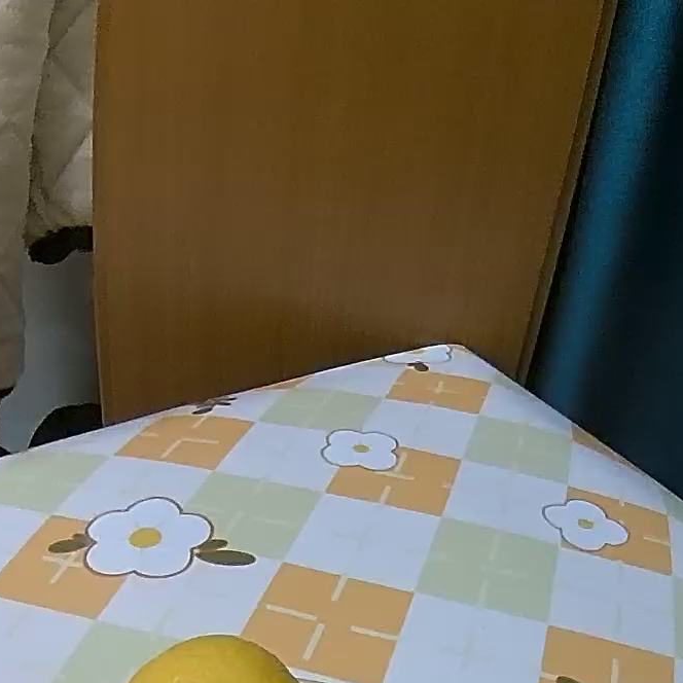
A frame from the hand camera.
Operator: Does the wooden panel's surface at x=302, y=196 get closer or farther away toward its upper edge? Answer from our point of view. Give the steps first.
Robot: Normal (right, down, forward): (0.03, 0.40, -0.91)
Result: Closer.
